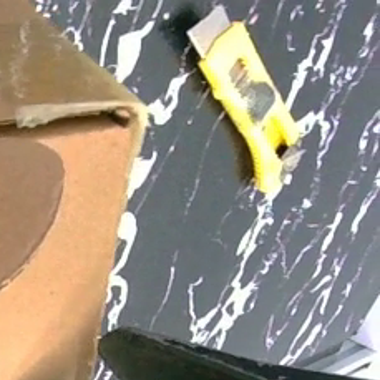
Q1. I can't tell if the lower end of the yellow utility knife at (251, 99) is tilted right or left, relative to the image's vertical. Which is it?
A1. Right.

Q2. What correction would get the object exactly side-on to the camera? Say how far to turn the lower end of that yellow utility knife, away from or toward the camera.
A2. Turn it 54° toward the camera.

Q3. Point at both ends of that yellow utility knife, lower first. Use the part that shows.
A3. (295, 182) and (207, 14)

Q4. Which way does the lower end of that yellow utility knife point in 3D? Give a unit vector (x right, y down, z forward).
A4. x=0.34, y=0.44, z=0.83

